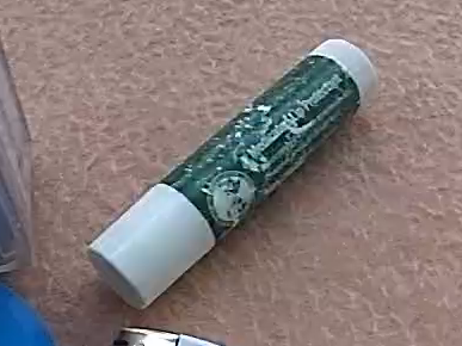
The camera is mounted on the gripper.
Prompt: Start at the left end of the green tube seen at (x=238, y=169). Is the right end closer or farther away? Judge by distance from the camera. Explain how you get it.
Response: Ends: right (x=366, y=53); left (x=111, y=288)
Axis, left to right (right, down, forward): (0.67, -0.63, 0.39)
Result: farther away

